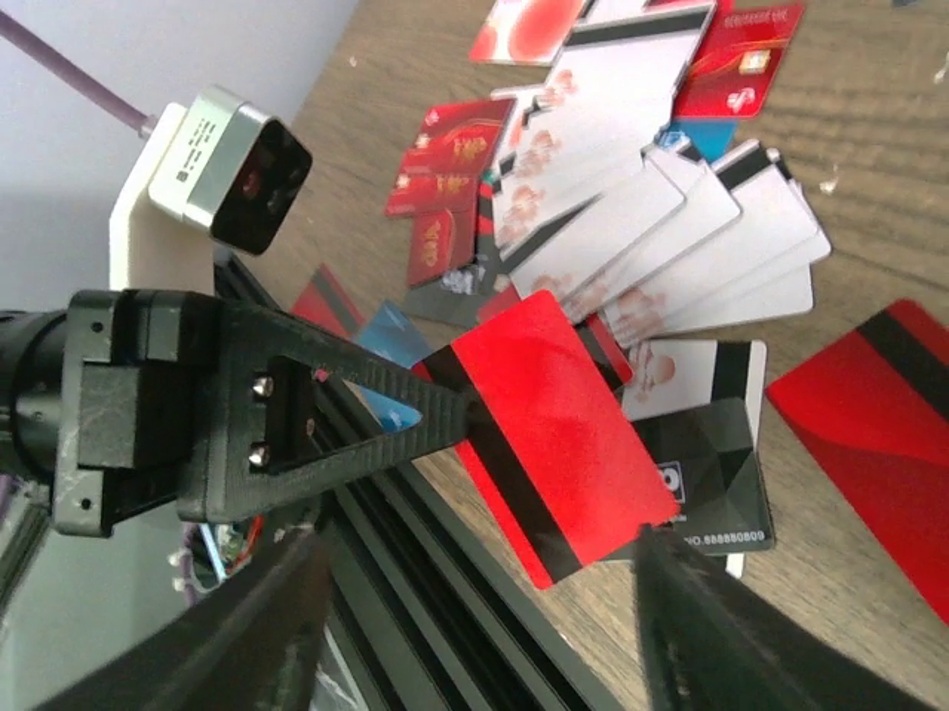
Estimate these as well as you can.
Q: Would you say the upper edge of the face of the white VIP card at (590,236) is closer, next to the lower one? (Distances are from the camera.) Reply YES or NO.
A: NO
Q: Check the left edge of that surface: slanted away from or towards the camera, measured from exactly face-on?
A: away
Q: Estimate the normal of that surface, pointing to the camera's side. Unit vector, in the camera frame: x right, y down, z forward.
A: [-0.62, -0.33, -0.72]
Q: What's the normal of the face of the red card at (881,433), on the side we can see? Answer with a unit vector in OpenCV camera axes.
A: [-0.64, -0.29, -0.71]
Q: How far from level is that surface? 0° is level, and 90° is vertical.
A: 0 deg
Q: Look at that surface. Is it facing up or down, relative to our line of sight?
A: up
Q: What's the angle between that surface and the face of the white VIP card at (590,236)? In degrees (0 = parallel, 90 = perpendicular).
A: 3 deg
